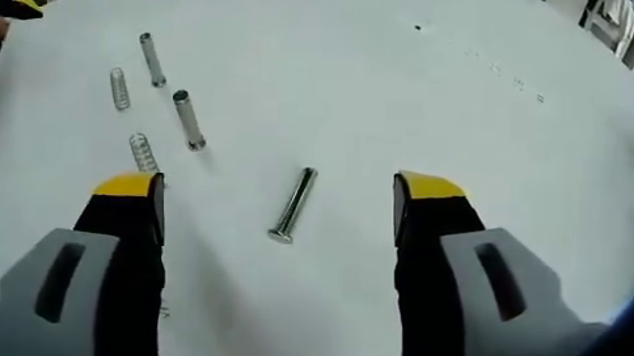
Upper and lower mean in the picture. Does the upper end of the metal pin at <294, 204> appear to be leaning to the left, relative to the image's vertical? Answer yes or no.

no

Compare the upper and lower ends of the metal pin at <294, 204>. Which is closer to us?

the lower end

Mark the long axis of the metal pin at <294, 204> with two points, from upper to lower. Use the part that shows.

<311, 167> and <277, 241>

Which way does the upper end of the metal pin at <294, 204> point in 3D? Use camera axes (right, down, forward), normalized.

(0.31, -0.81, 0.49)

